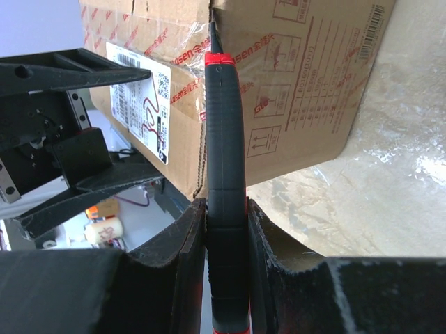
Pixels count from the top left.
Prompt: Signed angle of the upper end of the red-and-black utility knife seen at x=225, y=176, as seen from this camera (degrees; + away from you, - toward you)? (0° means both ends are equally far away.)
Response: 1

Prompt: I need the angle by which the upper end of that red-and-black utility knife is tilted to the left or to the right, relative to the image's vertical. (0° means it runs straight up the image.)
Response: Left by 2°

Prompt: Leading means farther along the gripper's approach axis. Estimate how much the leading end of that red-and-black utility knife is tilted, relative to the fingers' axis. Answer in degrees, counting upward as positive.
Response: 38

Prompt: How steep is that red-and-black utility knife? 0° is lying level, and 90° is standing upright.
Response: 12°

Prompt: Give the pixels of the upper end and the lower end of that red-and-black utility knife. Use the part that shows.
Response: x=220, y=21 and x=229, y=333

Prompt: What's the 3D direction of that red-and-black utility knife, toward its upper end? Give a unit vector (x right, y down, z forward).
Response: x=-0.03, y=-1.00, z=0.05

